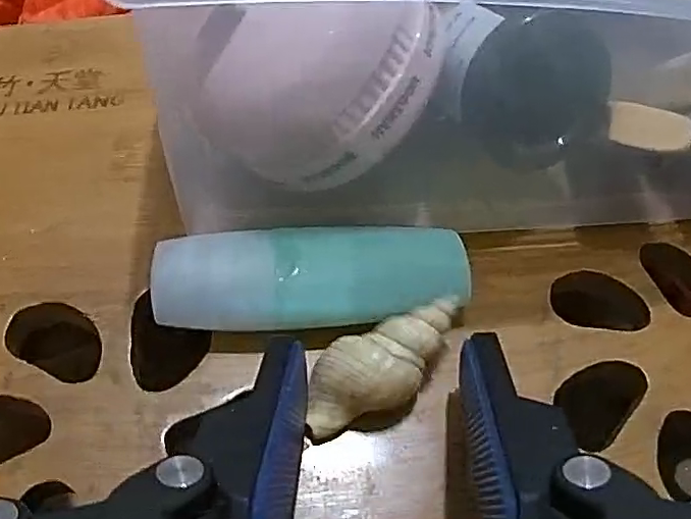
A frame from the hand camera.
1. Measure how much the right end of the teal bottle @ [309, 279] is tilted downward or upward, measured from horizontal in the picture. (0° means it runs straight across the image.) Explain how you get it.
Ends: right [470, 262]; left [149, 291]
Result: Up by 5 degrees.
